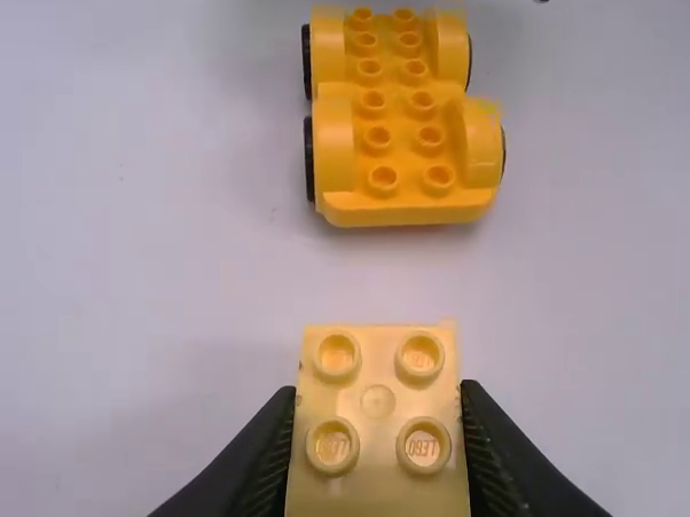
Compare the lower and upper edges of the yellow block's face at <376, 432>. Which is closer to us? Lower.
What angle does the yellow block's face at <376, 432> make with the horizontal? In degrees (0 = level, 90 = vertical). 3 deg.
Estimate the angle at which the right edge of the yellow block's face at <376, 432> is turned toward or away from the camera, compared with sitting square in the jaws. 3 deg away.
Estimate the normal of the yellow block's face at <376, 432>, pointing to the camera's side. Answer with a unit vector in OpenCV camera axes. [-0.02, -0.51, -0.86]
